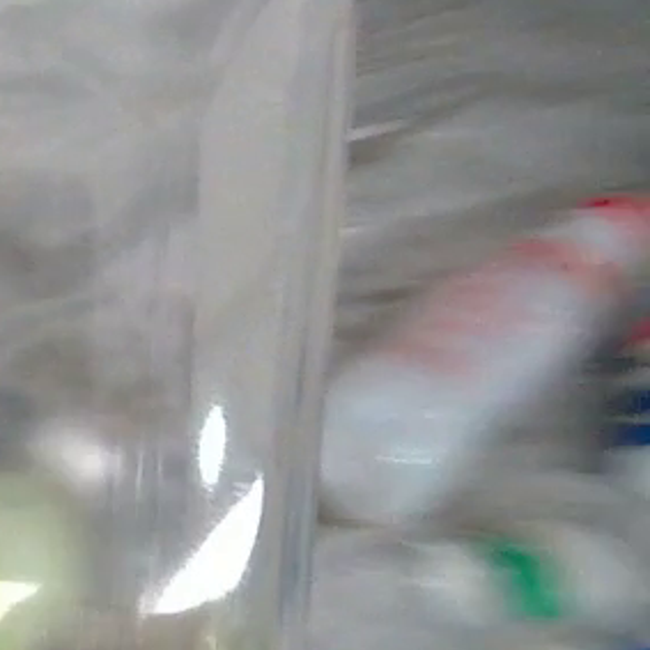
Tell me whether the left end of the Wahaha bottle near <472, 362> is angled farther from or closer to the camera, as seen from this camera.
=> Closer.
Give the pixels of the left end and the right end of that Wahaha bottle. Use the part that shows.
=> <327, 505> and <642, 196>
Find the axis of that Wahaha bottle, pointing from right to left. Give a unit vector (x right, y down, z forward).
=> (-0.53, 0.48, -0.70)
